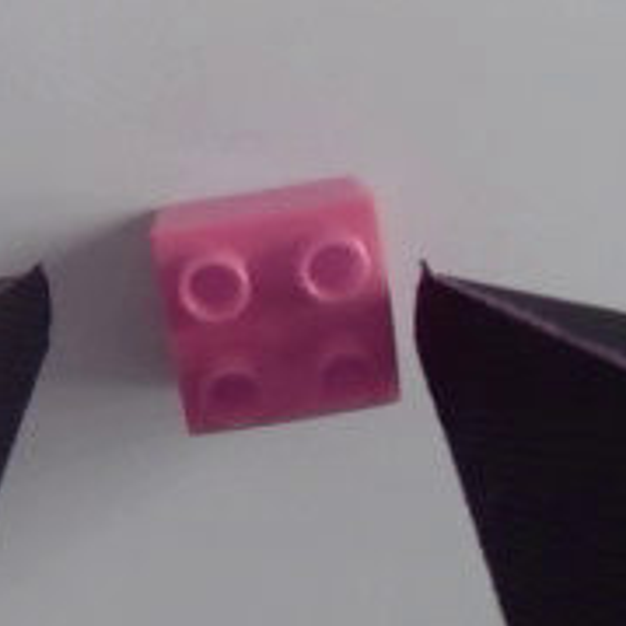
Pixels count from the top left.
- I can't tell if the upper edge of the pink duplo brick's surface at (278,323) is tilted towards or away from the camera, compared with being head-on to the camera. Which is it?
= towards
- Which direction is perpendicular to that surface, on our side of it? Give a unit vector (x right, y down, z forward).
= (0.12, 0.31, -0.94)
